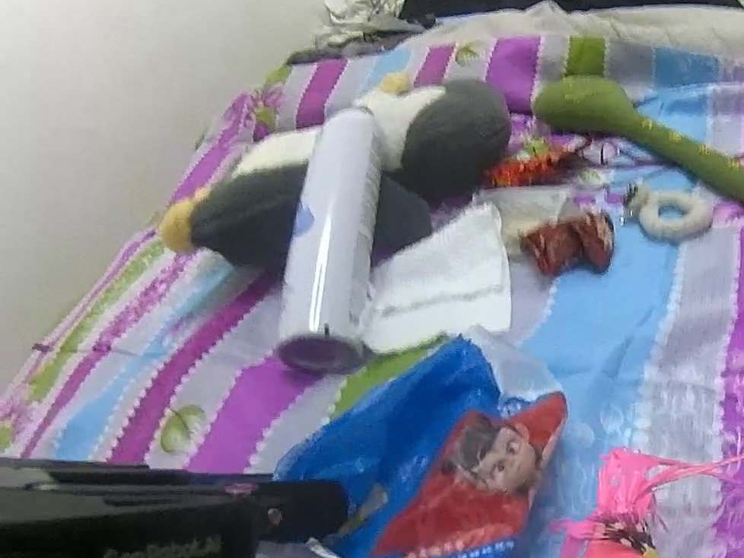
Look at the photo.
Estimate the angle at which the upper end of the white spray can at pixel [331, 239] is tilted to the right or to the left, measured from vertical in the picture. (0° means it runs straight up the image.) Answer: right by 8 degrees
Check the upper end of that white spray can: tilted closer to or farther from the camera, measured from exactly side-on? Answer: farther
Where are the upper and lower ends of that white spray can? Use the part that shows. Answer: [355, 108] and [318, 372]
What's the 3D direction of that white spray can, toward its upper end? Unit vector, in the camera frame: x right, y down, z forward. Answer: (0.04, -0.84, 0.55)
